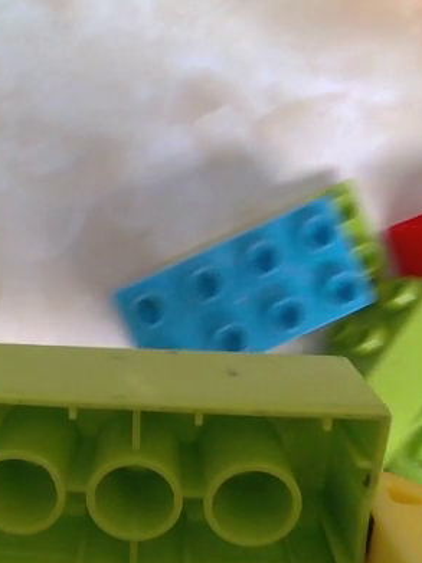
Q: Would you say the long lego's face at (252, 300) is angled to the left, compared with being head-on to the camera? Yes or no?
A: no
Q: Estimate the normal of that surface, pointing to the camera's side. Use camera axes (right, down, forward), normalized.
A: x=0.18, y=0.04, z=-0.98
